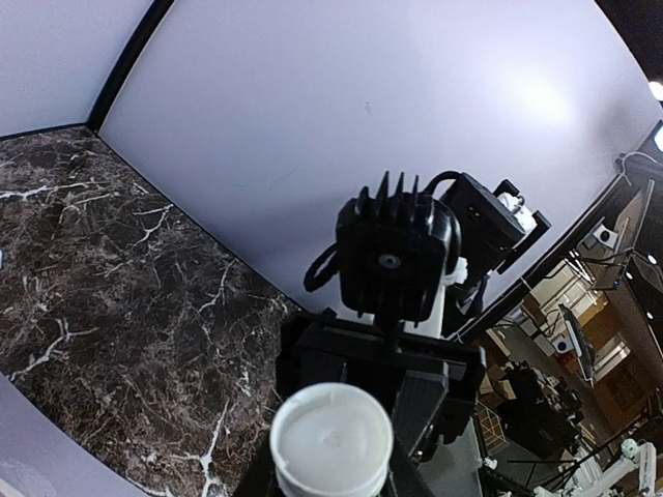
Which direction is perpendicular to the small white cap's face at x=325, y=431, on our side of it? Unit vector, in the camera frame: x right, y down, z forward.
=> [-0.01, -0.29, -0.96]
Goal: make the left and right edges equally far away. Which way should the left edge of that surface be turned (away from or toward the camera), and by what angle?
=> turn it 2 degrees toward the camera
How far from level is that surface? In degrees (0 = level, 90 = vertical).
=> 59 degrees
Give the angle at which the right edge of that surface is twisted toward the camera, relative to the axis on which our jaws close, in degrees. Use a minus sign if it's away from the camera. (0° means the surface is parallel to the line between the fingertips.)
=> 1
